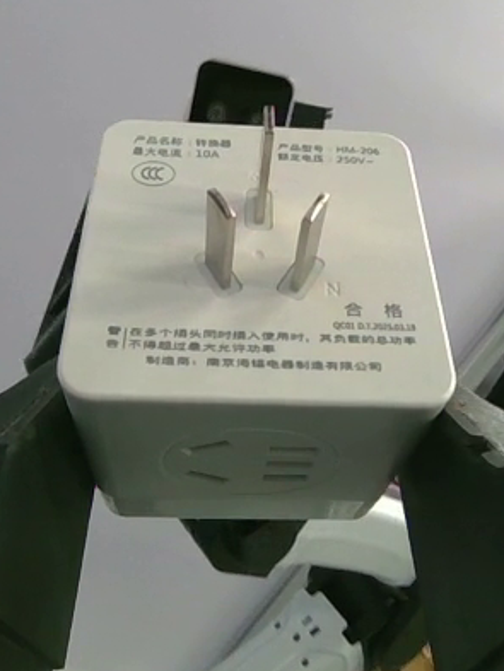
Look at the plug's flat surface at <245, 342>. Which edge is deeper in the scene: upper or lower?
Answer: upper
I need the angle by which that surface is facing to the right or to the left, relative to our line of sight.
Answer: 4° right
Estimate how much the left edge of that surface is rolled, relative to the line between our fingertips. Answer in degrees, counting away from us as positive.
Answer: -4
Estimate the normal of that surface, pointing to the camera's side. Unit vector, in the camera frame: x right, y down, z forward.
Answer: (0.07, -0.48, -0.87)
